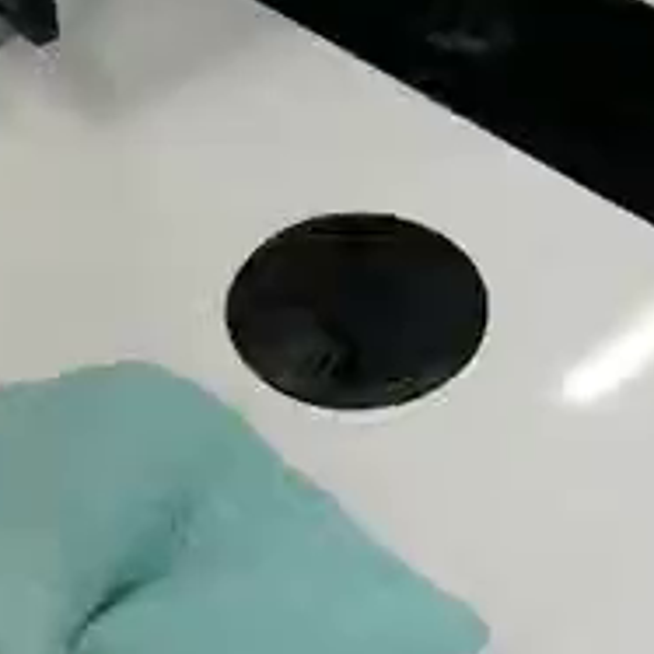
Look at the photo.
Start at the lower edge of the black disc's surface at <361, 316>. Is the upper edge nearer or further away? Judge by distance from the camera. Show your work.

Normal (right, down, forward): x=0.09, y=-0.64, z=-0.76
Result: Further away

